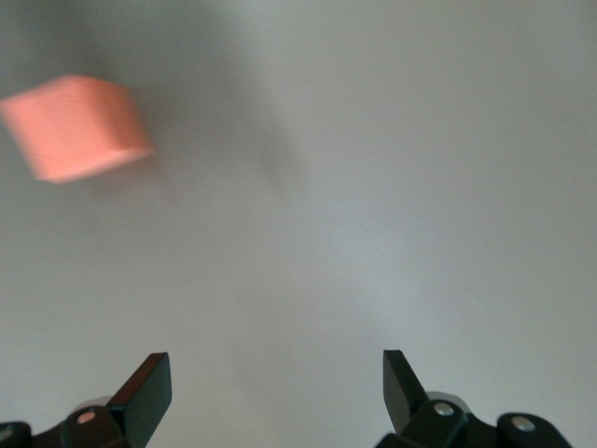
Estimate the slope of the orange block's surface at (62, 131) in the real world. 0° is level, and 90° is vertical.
2 degrees
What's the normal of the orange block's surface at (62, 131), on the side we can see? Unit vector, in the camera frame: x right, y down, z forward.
x=0.01, y=0.27, z=-0.96
